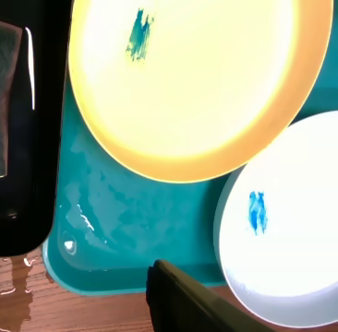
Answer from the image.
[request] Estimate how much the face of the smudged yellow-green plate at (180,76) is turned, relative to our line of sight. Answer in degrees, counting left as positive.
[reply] -34
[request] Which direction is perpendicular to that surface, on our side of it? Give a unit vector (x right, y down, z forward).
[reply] (0.52, 0.28, -0.80)
